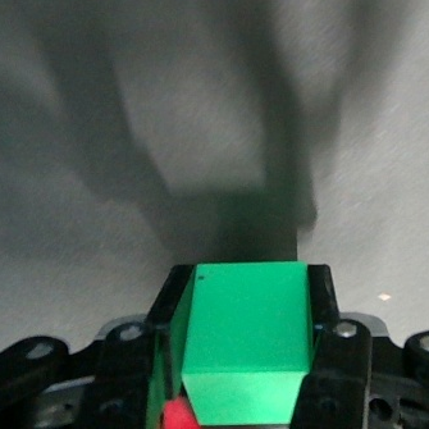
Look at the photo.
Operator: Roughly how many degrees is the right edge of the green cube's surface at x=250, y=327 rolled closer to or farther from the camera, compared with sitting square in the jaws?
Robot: 0°.
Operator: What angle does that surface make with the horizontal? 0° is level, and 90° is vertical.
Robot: 89°.
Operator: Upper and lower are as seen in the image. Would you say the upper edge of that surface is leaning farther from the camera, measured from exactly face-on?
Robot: Yes.
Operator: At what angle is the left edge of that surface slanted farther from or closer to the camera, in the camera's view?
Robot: Farther from the camera by 5°.
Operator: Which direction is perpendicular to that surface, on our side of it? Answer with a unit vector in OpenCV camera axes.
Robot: (-0.12, -0.66, -0.75)
